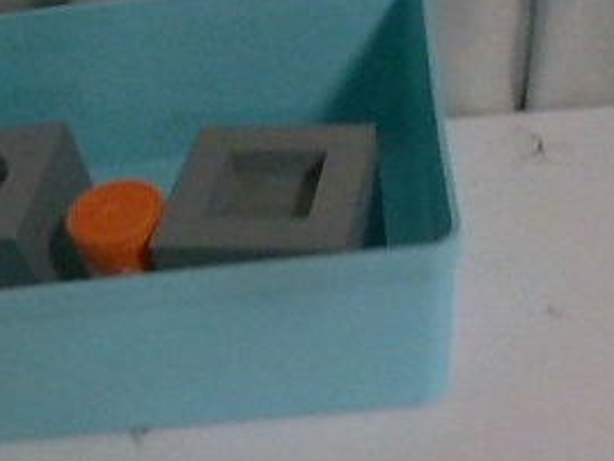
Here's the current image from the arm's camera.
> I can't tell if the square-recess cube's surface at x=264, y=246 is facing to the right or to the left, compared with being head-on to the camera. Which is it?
Left
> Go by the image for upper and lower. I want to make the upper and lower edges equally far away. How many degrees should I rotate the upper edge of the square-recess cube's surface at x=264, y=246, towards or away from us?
Turn it 50 degrees towards us
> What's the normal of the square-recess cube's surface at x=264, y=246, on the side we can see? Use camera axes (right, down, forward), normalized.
[-0.10, -0.77, -0.64]
